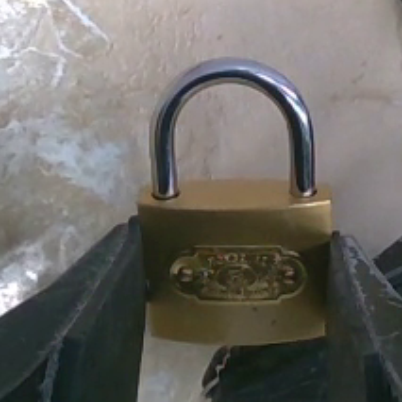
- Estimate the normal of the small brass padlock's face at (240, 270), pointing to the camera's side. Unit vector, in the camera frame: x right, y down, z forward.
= [-0.12, 0.42, -0.90]
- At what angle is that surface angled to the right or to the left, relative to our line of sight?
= to the left by 4°
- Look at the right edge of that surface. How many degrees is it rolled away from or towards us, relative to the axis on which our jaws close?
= towards us by 2°
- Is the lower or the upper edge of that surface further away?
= the lower edge
